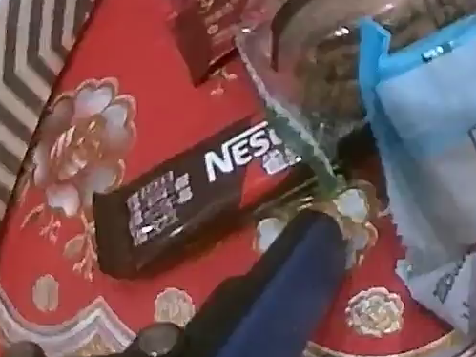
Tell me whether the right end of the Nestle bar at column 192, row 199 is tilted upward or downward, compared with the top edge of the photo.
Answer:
Up
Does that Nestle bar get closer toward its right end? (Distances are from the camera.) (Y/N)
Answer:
Y
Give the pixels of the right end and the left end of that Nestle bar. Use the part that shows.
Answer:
column 294, row 141 and column 93, row 256
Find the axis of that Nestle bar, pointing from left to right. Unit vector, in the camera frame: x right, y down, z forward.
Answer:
(0.83, -0.45, -0.33)
